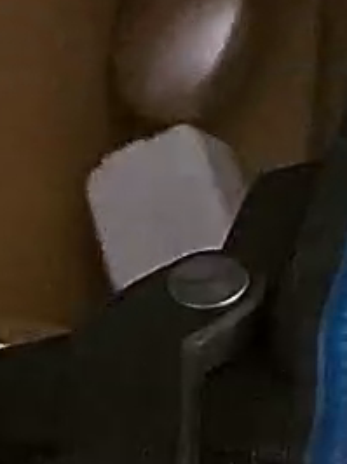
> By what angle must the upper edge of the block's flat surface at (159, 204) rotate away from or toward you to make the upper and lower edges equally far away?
Turn it toward me by 13°.
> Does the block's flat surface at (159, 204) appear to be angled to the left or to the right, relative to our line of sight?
Left.
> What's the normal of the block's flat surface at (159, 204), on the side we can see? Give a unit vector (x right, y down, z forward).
[-0.48, -0.17, -0.86]
